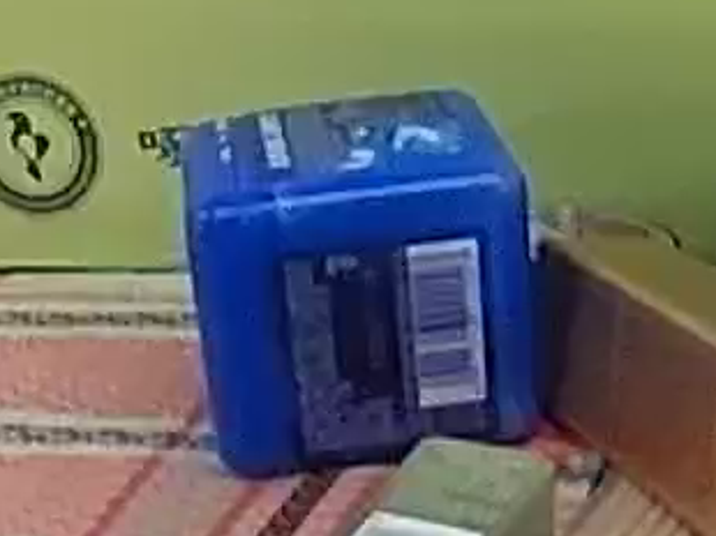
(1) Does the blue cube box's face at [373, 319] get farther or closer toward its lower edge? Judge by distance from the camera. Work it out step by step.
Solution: Normal (right, down, forward): [0.10, 0.36, -0.93]
Result: farther
